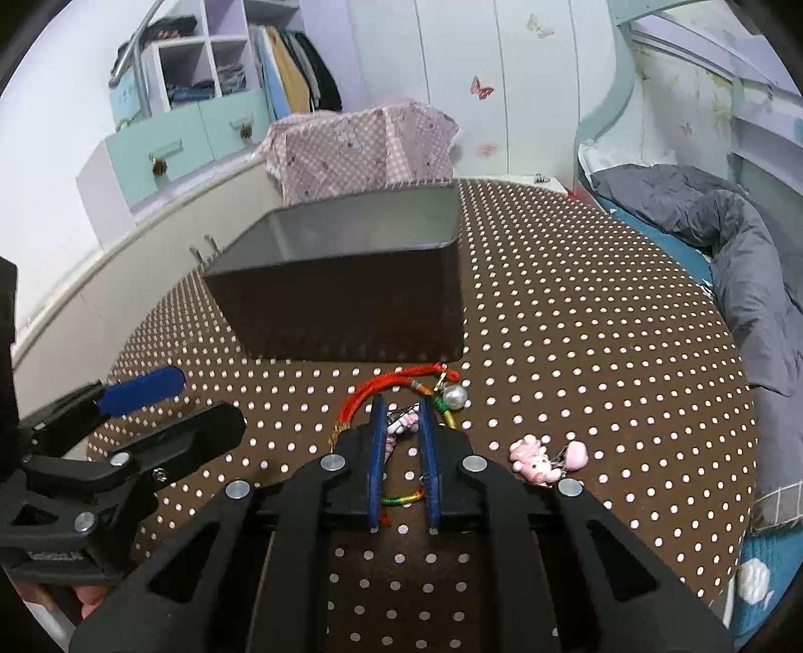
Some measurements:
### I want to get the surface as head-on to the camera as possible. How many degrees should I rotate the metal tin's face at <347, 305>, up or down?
Turn it 40 deg up

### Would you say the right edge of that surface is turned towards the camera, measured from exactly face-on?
Yep

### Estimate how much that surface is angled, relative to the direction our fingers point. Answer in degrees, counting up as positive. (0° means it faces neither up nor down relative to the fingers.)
-28

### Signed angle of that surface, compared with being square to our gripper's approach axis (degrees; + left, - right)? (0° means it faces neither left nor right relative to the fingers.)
9

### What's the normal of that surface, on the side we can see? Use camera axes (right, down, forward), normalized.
x=-0.14, y=0.66, z=-0.73

